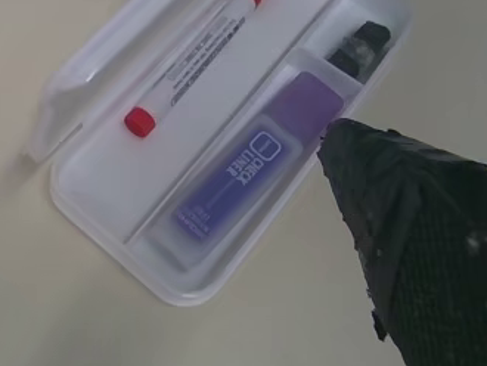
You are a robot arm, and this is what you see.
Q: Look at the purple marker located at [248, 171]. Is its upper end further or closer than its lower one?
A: Further
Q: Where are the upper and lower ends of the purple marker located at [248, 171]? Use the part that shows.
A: [325, 83] and [173, 256]
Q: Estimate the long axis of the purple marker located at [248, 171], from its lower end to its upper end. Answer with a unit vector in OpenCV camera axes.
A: x=0.60, y=-0.69, z=0.40
